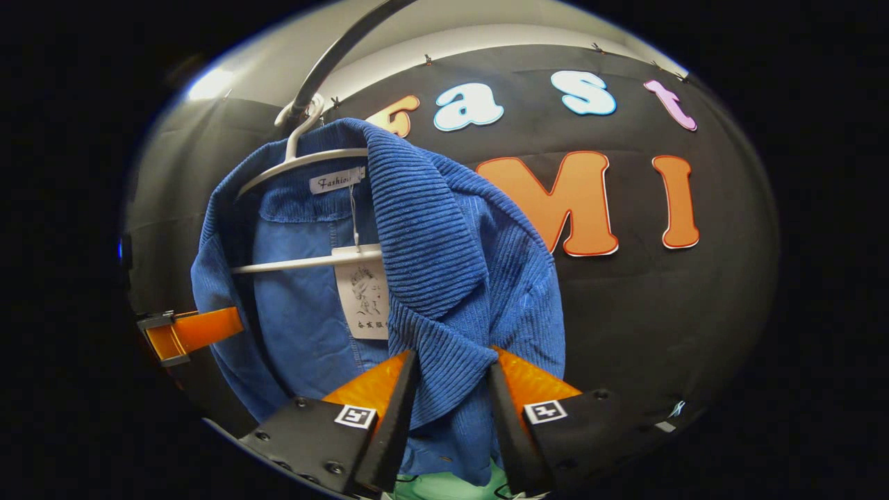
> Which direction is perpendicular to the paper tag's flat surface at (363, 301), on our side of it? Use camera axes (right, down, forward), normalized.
x=-0.11, y=0.13, z=-0.99
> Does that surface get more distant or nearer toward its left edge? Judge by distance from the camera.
More distant.
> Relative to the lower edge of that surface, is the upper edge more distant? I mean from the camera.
No.
